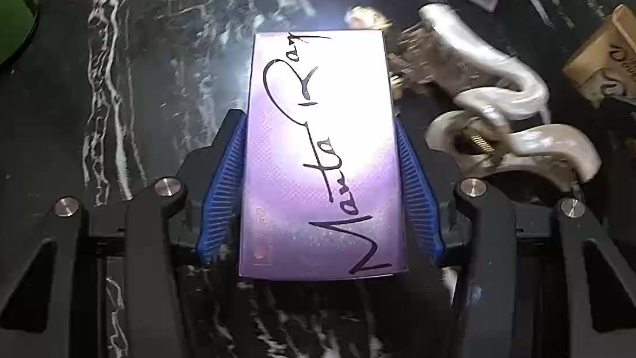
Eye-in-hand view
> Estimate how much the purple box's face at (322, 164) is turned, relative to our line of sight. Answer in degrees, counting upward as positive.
14
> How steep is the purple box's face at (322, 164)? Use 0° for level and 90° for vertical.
6 degrees
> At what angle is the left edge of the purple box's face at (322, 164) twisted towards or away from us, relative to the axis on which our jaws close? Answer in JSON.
{"direction": "none", "degrees": 0}
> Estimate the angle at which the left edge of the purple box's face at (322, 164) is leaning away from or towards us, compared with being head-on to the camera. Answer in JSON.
{"direction": "towards", "degrees": 2}
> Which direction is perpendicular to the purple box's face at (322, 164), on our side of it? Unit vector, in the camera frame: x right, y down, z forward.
[0.02, -0.19, -0.98]
